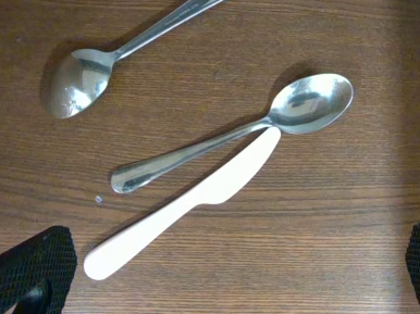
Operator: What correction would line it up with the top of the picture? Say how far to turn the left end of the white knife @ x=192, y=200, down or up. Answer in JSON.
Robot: {"turn": "up", "degrees": 34}
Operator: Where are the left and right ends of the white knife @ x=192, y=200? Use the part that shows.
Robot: x=85, y=272 and x=284, y=138
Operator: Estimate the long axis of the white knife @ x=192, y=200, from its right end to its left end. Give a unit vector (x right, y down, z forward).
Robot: [-0.83, 0.55, 0.04]
